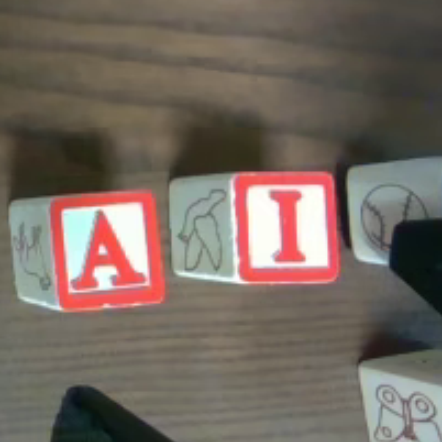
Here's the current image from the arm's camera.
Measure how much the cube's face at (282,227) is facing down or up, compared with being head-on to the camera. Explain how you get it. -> Normal (right, down, forward): (0.57, -0.02, -0.82)
Result: up by 1 degree
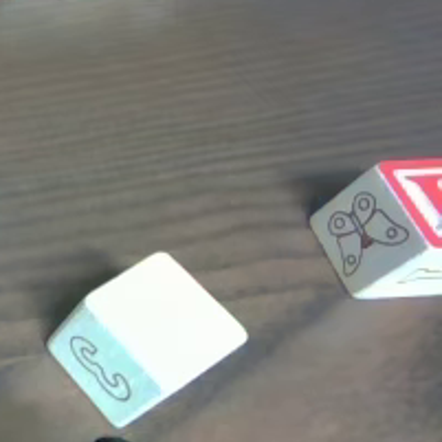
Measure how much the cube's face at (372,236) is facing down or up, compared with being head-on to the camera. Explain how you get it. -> Normal (right, down, forward): (-0.82, 0.08, -0.56)
Result: down by 8 degrees
